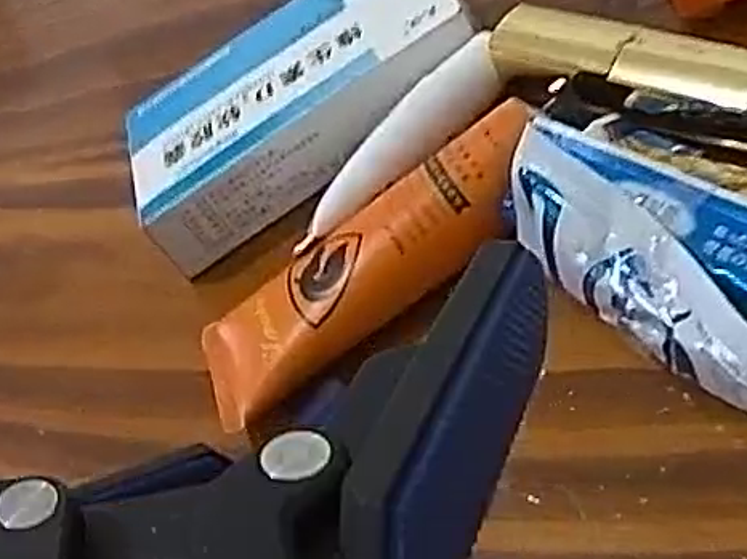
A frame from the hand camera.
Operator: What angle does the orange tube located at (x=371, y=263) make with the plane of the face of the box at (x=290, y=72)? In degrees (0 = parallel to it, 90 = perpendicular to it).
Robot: 7 degrees
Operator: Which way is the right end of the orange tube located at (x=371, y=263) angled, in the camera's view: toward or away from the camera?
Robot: Toward
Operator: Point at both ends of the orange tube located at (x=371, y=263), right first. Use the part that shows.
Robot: (x=540, y=122) and (x=206, y=404)
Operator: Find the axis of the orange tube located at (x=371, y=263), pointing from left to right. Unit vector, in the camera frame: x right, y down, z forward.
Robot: x=0.75, y=-0.63, z=-0.20
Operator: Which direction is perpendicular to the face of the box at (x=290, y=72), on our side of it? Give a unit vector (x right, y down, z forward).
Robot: x=-0.49, y=-0.58, z=-0.65
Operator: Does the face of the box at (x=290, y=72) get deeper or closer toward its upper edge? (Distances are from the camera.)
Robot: Deeper
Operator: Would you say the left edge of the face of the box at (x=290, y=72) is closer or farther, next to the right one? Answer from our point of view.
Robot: Farther
